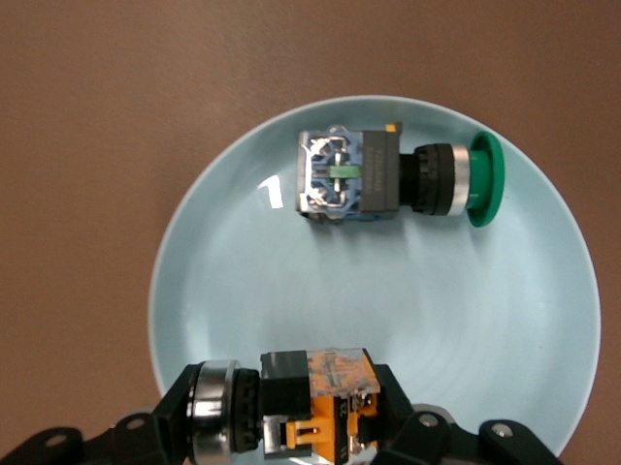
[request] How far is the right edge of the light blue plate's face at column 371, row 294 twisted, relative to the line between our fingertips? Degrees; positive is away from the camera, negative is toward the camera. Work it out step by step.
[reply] Normal (right, down, forward): [-0.05, -0.05, -1.00]
Line between the fingertips: [1.00, -0.02, -0.01]
Result: -2
